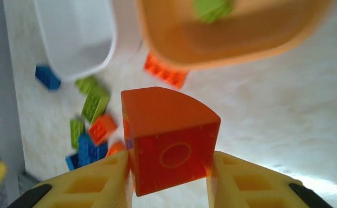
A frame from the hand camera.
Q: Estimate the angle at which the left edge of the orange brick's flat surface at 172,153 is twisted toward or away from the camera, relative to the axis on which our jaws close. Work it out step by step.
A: Normal (right, down, forward): x=0.34, y=0.46, z=-0.82
Line between the fingertips: x=1.00, y=0.00, z=0.00
Result: toward the camera by 19 deg
